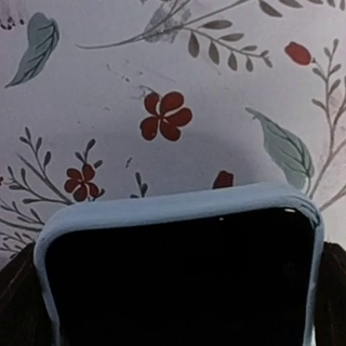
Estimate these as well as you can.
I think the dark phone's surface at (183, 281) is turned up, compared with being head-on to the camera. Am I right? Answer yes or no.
no
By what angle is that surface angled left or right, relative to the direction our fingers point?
right by 5 deg
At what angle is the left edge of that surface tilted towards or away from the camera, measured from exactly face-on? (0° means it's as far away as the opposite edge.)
towards by 6 deg
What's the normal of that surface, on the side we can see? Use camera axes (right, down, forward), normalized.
(0.05, 0.31, -0.95)
